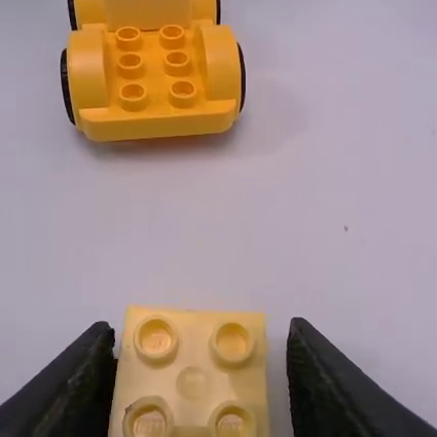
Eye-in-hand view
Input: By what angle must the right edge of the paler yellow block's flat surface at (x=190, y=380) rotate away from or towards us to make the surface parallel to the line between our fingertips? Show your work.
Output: Normal (right, down, forward): x=0.10, y=-0.54, z=-0.84
Line between the fingertips: x=1.00, y=-0.01, z=0.04
Result: turn it 4° towards us
